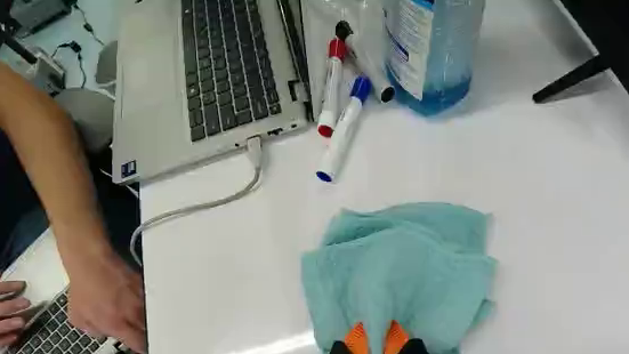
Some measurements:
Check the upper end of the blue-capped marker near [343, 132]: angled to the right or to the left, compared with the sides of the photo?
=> right
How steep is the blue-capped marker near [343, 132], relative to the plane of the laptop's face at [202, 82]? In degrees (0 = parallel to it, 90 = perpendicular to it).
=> 1°
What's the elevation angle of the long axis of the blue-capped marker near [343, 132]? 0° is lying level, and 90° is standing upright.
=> 2°
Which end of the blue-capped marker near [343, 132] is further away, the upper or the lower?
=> upper
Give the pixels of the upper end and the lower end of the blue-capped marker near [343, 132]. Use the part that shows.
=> [367, 77] and [323, 180]
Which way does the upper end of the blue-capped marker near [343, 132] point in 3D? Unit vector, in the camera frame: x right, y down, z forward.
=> [0.39, -0.82, 0.43]
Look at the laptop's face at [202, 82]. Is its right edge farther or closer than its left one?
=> closer
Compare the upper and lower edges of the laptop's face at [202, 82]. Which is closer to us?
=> lower
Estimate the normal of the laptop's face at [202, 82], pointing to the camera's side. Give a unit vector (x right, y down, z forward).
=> [-0.28, -0.57, -0.77]
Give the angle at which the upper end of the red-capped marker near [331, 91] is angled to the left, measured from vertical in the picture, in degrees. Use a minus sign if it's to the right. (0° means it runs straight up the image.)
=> -7
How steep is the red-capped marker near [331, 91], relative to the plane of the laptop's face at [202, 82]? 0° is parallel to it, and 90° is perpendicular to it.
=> 1°
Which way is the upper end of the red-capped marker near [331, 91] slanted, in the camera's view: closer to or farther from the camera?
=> farther
